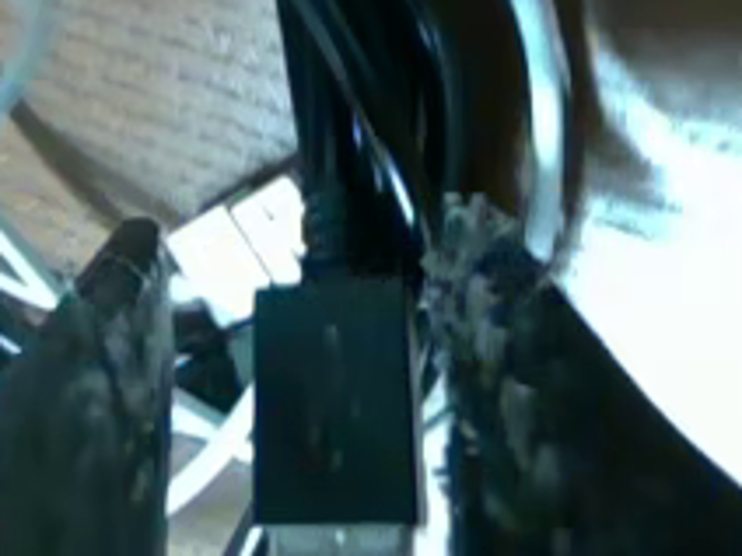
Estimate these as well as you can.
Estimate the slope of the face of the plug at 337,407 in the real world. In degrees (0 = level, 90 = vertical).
45°
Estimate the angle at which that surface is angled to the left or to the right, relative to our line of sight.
0°
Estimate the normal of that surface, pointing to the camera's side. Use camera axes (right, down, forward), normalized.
[0.02, -0.06, -1.00]
